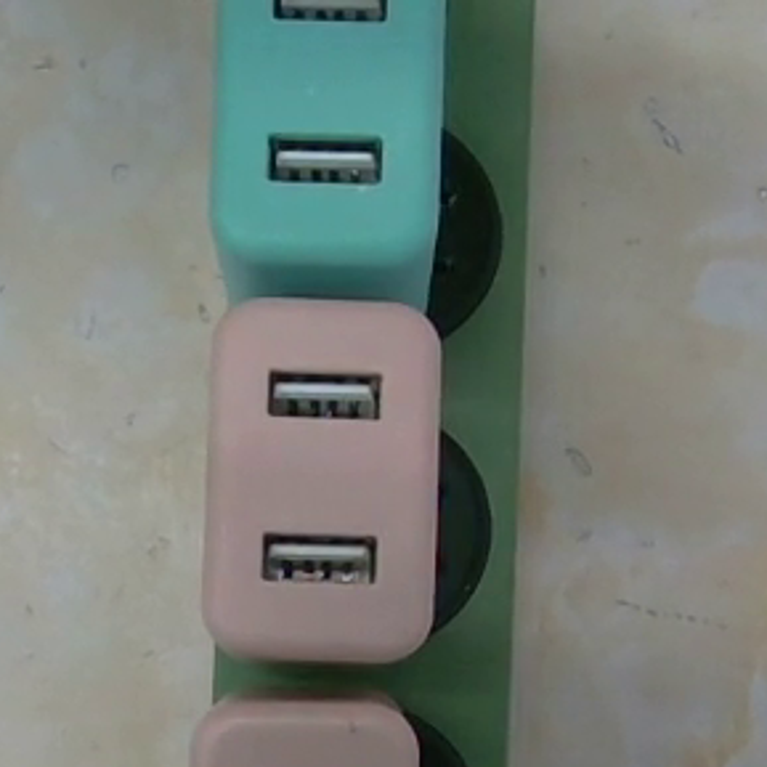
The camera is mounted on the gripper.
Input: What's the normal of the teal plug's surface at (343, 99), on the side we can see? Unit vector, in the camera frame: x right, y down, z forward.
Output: [0.05, -0.23, -0.97]
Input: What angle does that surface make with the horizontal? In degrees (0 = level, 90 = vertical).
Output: 3°
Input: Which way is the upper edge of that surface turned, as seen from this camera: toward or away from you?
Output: Away
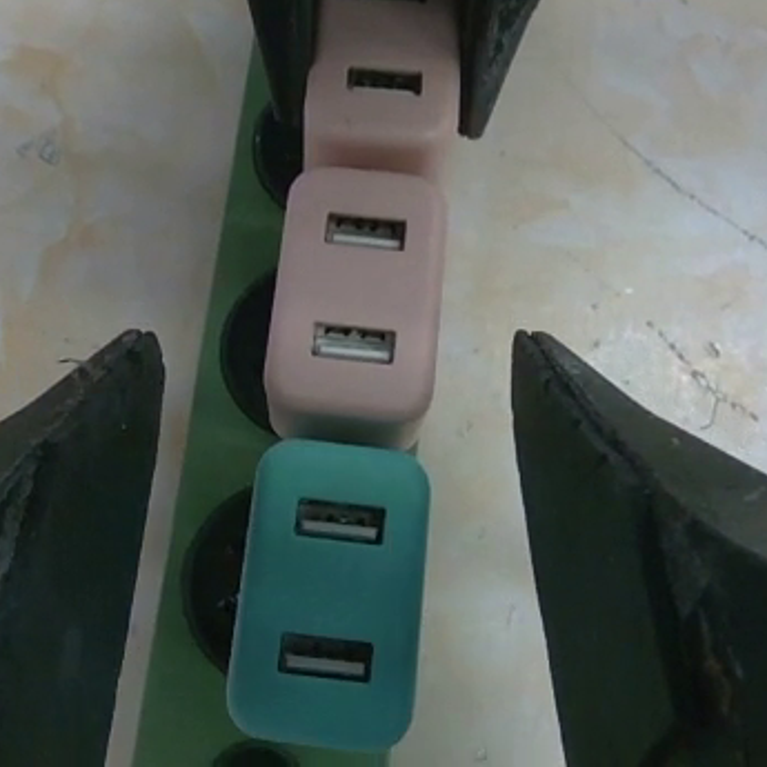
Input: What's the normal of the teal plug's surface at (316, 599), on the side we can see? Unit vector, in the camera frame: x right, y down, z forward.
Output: [0.03, -0.20, -0.98]
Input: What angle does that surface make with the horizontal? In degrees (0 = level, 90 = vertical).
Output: 3°
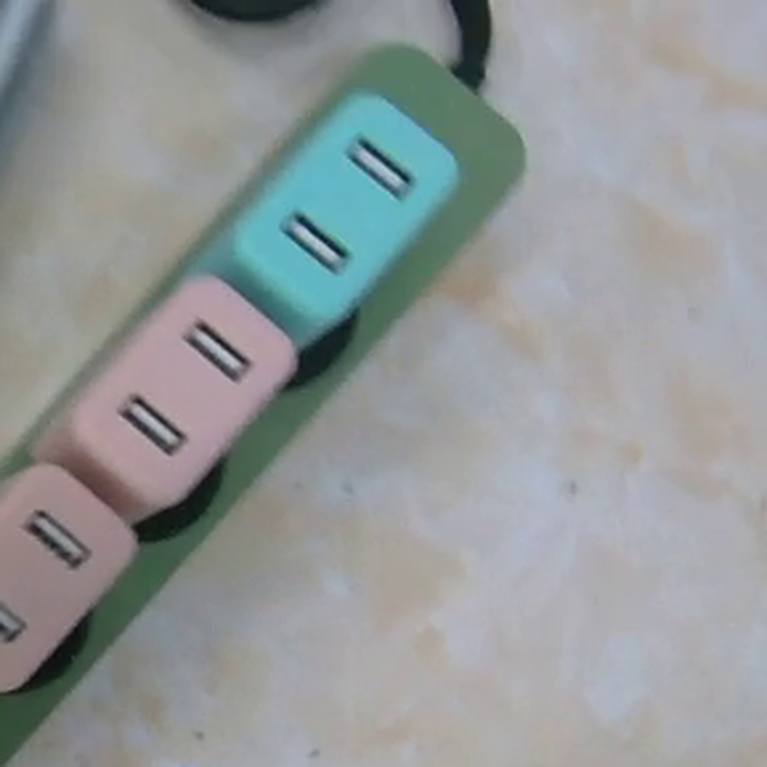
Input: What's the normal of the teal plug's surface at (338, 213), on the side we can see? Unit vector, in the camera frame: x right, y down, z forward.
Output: [0.39, -0.25, -0.89]
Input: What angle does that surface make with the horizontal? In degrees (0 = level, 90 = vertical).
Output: 4°
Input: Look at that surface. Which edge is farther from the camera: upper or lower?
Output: Upper
